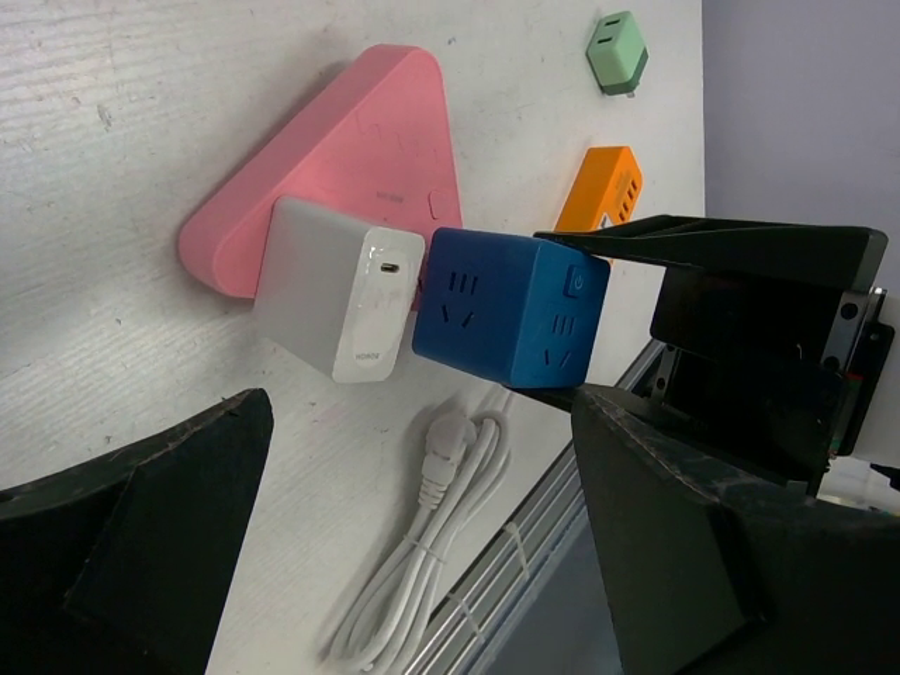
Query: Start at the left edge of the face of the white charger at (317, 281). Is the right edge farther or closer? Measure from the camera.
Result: closer
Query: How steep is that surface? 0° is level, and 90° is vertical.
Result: 87°
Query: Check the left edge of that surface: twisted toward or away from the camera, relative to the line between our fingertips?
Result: away
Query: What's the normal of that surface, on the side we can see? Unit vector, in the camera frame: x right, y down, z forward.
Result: [-0.61, 0.05, -0.79]
